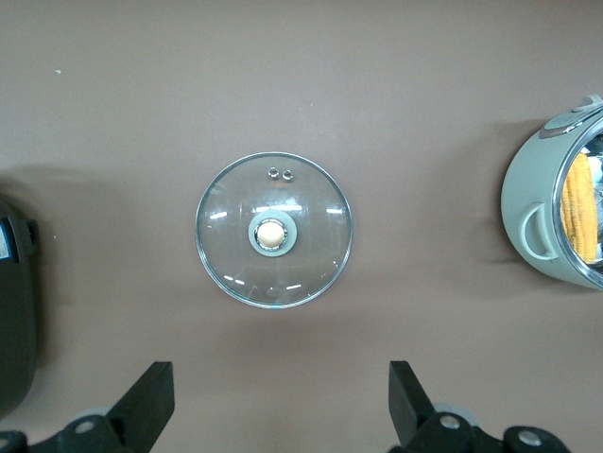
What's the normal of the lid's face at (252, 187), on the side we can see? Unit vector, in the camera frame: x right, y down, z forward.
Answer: (0.01, 0.09, -1.00)
